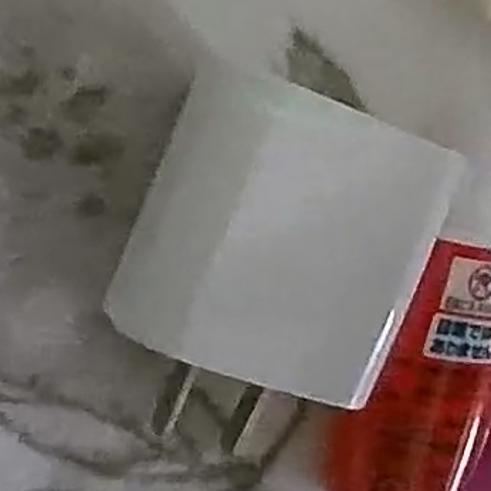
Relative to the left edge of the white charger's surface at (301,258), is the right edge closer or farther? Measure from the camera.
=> farther
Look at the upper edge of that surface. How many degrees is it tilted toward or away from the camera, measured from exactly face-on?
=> toward by 14 degrees
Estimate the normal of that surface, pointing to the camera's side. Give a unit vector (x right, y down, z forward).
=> x=0.30, y=0.21, z=-0.93
